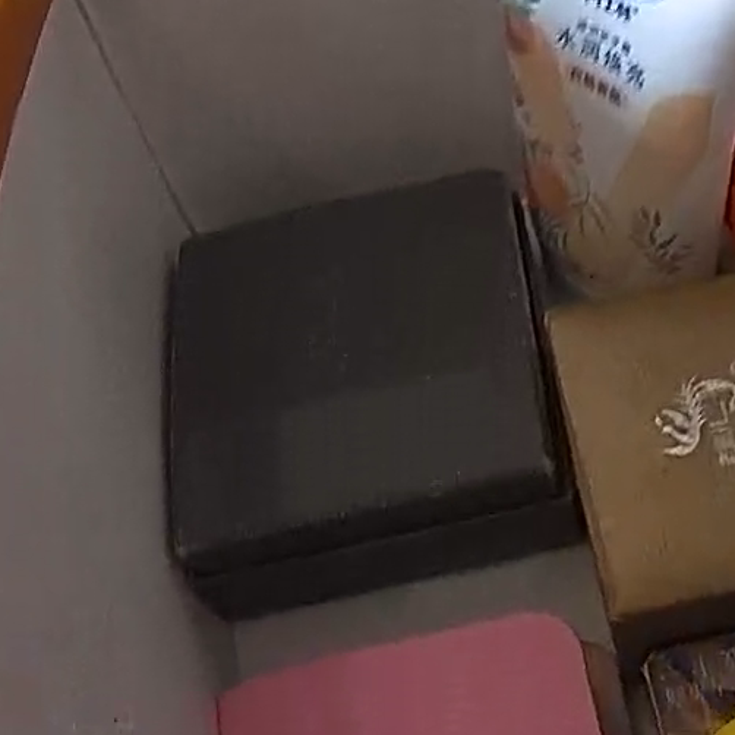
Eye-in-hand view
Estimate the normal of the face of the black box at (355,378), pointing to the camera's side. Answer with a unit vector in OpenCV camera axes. [-0.24, -0.50, -0.83]
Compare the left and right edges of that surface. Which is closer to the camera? Right
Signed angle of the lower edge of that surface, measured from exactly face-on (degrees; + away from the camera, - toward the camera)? -31
